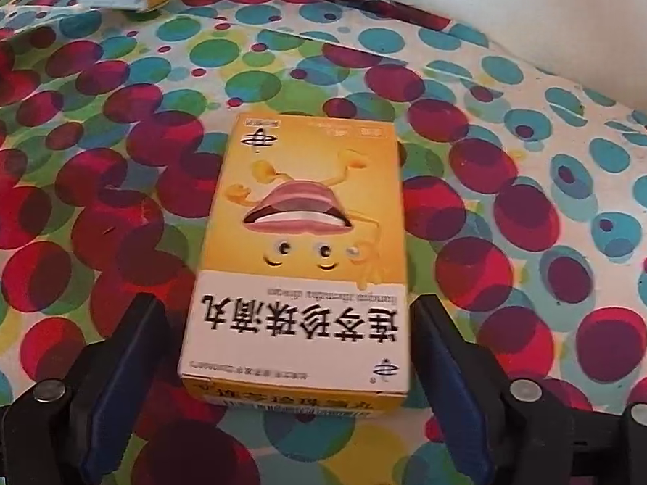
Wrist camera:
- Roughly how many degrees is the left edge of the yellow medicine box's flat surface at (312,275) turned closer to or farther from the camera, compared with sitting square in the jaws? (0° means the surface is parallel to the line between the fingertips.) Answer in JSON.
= {"direction": "none", "degrees": 0}
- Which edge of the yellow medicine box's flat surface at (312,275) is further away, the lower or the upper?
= upper
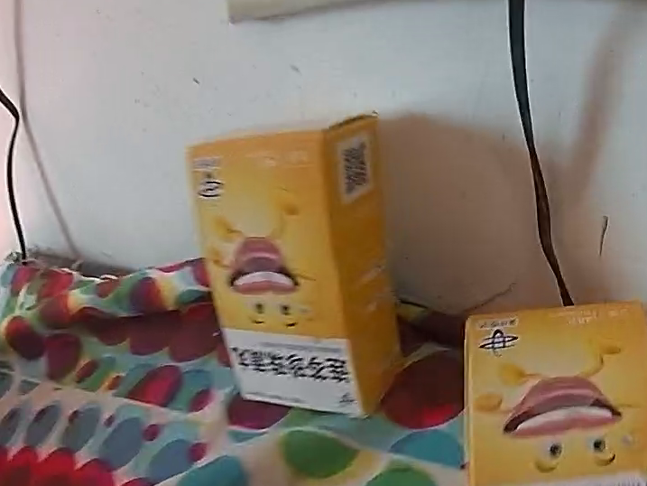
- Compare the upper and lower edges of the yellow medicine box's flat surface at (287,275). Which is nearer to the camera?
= upper
